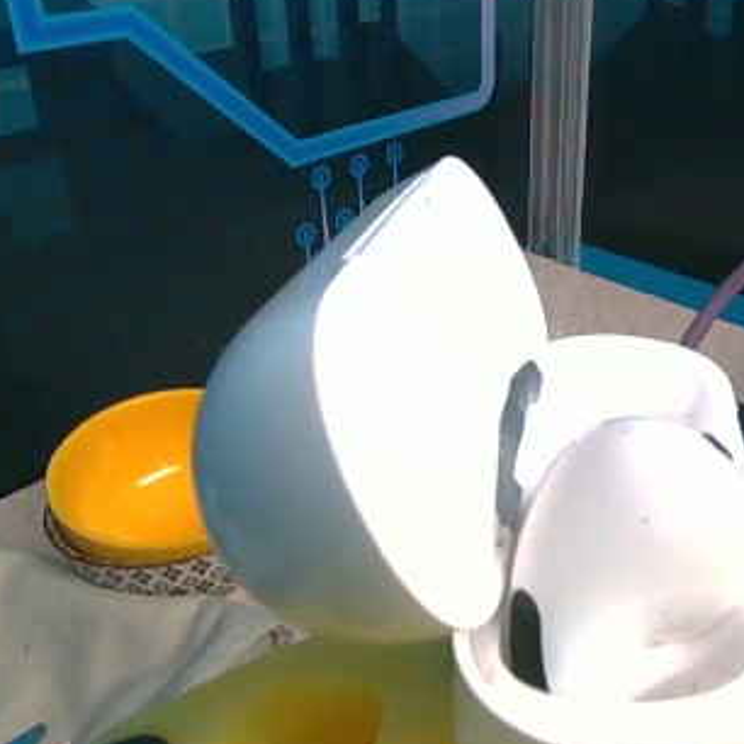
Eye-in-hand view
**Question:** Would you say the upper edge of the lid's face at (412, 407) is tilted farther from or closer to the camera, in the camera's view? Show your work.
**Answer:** Normal (right, down, forward): [0.84, -0.38, -0.39]
Result: Farther

